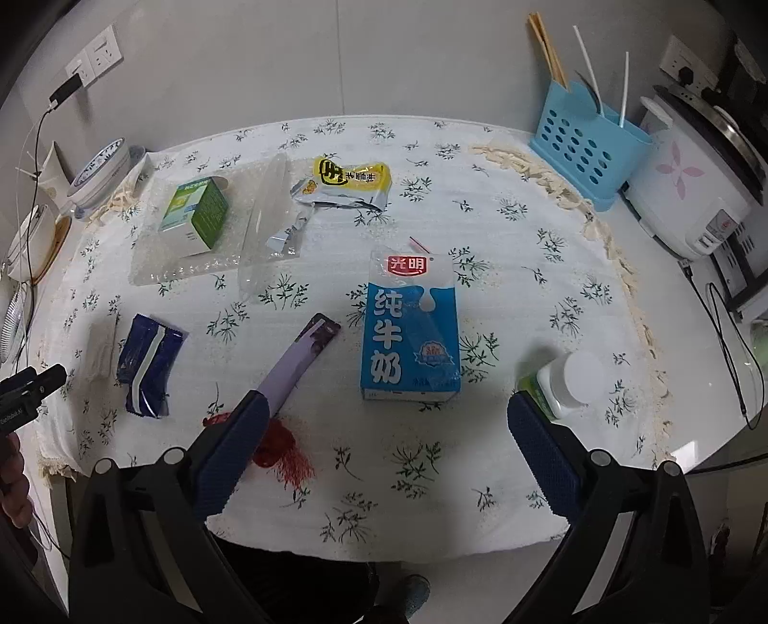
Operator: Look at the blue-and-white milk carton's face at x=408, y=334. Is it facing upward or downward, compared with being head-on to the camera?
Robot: up
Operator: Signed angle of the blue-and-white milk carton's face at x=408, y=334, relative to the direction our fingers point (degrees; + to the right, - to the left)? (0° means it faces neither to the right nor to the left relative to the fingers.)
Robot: 3
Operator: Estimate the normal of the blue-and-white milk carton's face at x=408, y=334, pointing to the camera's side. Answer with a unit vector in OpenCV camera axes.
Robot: x=0.03, y=-0.45, z=-0.89
